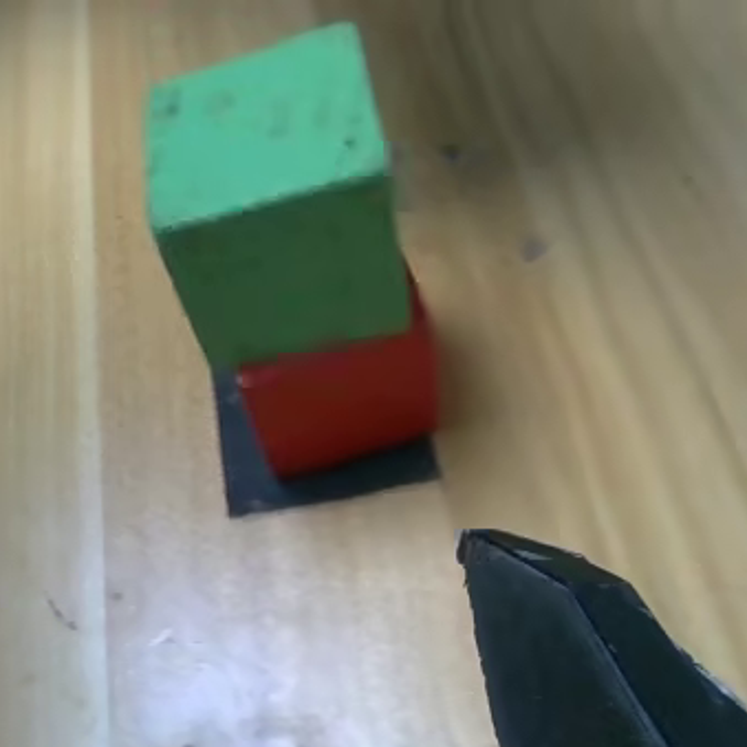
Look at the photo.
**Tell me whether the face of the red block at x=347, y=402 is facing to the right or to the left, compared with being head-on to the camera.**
Right

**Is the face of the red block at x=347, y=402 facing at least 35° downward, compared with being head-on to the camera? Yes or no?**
Yes

